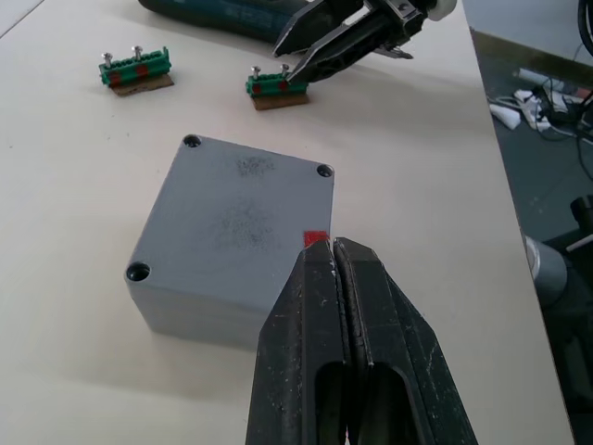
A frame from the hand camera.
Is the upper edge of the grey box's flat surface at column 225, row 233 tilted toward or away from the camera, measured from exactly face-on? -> Away.
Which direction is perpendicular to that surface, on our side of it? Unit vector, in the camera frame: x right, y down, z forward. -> [0.17, -0.56, -0.81]
